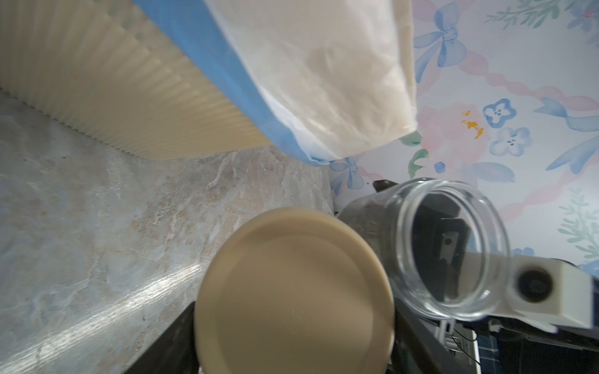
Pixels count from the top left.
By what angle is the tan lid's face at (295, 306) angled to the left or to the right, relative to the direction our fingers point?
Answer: to the right by 8 degrees
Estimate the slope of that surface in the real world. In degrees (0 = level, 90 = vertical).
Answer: 49 degrees
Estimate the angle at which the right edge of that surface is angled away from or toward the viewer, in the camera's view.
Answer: away from the viewer by 7 degrees
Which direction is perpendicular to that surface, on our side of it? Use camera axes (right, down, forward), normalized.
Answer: [0.13, -0.12, -0.98]
